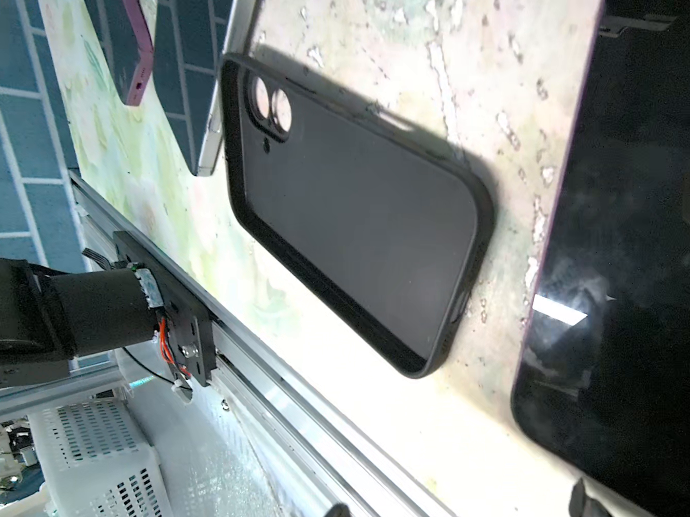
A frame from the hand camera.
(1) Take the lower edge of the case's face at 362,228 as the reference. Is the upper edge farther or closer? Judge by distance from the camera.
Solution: closer
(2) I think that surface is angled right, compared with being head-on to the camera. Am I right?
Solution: no
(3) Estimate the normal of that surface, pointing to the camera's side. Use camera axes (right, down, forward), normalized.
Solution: x=-0.82, y=0.19, z=-0.54
